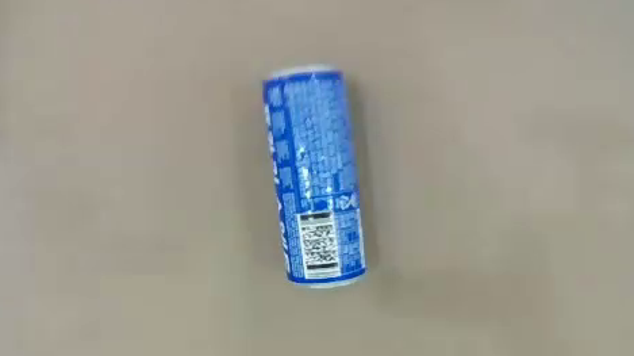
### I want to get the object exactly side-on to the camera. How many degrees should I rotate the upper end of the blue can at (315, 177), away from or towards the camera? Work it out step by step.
Ends: upper (304, 67); lower (324, 287)
Axis, lower to upper (right, down, forward): x=-0.08, y=-1.00, z=-0.01
Result: 0°.

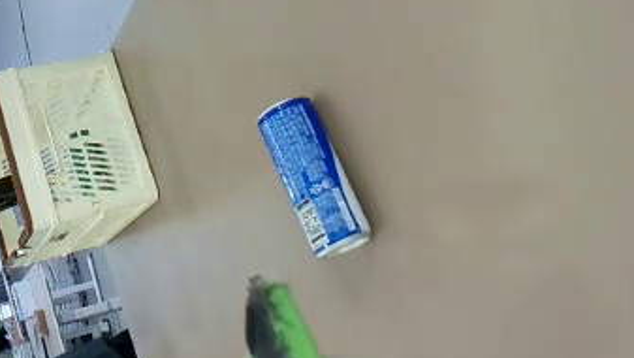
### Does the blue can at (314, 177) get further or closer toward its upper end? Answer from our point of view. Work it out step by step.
Ends: upper (279, 103); lower (346, 251)
Axis, lower to upper (right, down, forward): x=-0.41, y=-0.88, z=0.23
Result: Further.

